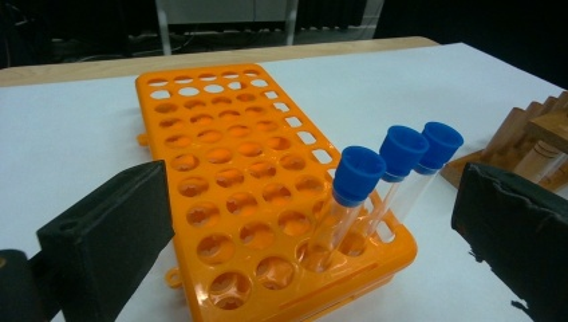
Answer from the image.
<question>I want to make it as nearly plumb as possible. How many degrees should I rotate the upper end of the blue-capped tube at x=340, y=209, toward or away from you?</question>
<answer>Turn it away from me by 5 degrees</answer>
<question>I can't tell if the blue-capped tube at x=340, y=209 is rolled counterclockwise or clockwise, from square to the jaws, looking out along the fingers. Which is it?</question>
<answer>CW</answer>
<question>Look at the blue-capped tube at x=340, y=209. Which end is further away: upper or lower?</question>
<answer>Lower</answer>
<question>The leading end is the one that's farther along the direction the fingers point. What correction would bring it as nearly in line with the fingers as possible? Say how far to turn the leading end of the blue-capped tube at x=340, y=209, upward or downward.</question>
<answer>Turn it up by 60 degrees</answer>
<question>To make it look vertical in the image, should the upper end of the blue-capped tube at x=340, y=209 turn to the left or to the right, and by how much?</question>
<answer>Turn it left by 26 degrees</answer>
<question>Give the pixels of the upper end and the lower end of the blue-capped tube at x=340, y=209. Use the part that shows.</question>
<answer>x=369, y=149 and x=310, y=270</answer>
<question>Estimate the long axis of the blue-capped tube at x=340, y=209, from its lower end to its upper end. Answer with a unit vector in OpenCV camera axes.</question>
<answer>x=0.12, y=-0.67, z=-0.73</answer>
